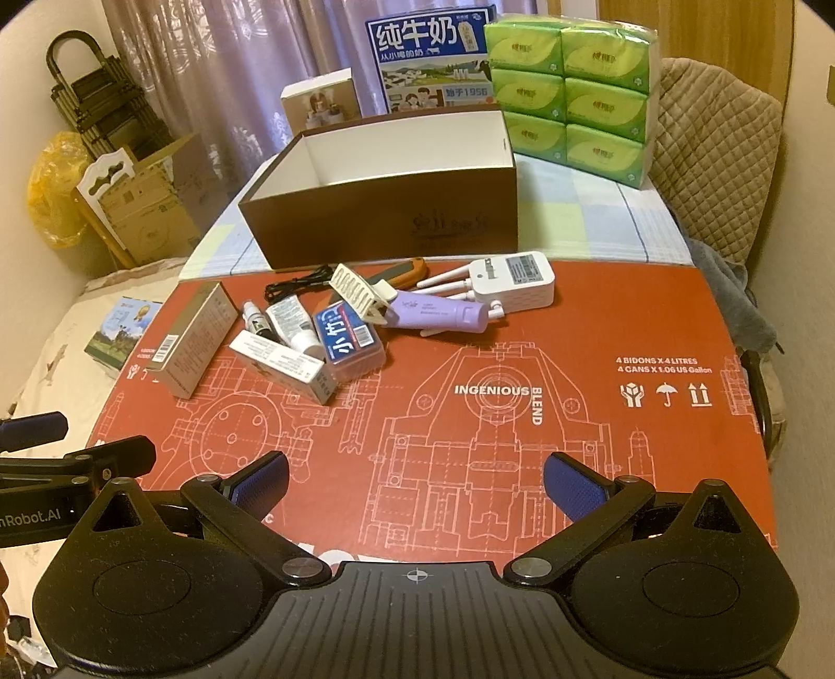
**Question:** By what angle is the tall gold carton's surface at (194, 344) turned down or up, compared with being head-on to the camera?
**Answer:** down by 5 deg

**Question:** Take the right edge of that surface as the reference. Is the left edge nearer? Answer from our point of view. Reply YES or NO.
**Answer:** YES

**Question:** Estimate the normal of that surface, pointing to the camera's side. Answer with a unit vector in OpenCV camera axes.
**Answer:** x=0.96, y=0.07, z=-0.27

